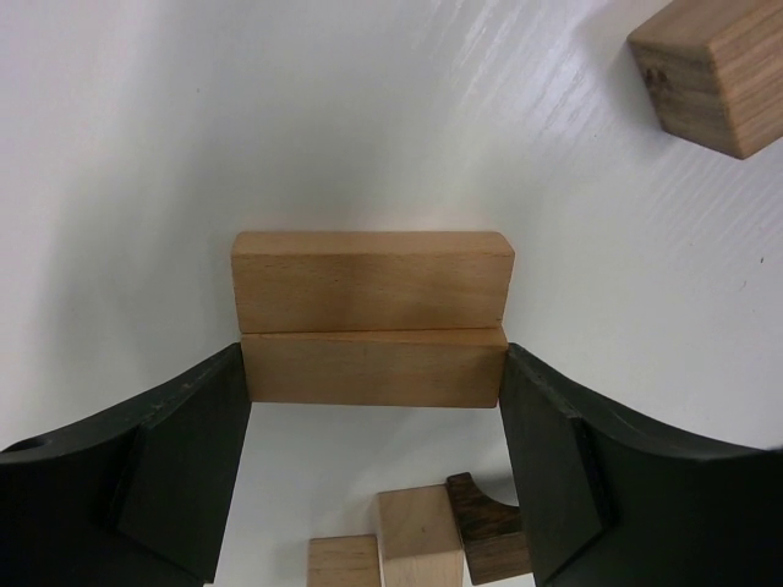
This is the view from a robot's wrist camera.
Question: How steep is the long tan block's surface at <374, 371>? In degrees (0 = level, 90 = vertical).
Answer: 5°

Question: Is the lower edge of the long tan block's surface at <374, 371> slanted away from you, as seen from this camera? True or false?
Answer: true

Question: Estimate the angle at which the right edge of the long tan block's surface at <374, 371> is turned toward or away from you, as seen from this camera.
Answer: 0°

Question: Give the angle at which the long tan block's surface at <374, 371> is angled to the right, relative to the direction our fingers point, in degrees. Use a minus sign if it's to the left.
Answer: 2

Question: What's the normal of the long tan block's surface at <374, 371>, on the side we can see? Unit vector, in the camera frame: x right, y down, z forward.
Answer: x=0.02, y=0.51, z=-0.86

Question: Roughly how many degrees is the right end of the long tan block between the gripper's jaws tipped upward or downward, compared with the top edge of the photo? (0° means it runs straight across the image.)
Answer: upward by 2°

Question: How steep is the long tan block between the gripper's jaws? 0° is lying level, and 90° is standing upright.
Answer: 5°

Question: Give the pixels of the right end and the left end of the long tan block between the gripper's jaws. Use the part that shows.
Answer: <508, 366> and <241, 375>

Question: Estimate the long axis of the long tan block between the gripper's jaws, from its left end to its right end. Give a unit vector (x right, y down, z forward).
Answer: x=1.00, y=-0.03, z=0.02

